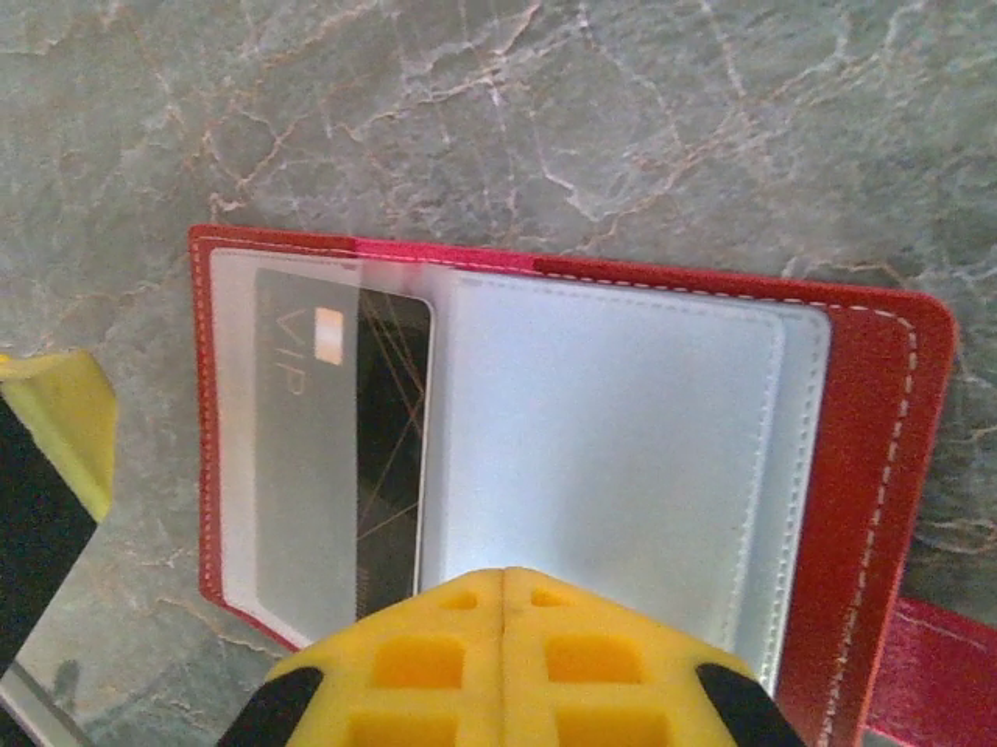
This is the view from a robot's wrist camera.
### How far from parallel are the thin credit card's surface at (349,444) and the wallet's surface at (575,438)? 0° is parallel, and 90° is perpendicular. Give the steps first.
Normal (right, down, forward): [-0.58, 0.16, -0.80]
Other normal: [-0.55, 0.15, -0.82]
Result: 2°.

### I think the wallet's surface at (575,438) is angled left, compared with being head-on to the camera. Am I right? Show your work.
Normal (right, down, forward): [-0.55, 0.15, -0.82]
Result: Yes.

